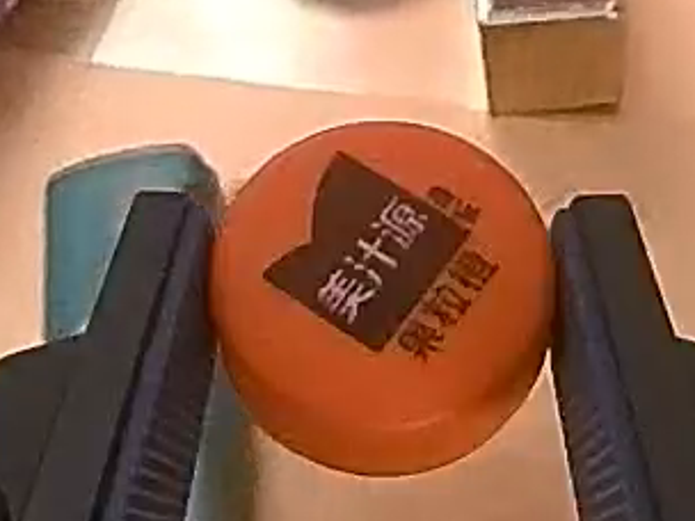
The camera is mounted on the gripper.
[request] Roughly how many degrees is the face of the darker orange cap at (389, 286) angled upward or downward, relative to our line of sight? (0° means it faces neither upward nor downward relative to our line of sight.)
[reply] Up by 19 degrees.
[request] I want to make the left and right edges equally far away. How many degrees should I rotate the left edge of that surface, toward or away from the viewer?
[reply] Turn it toward the viewer by 1 degree.
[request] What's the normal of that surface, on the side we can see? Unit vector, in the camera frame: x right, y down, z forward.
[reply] x=-0.05, y=-0.35, z=-0.94
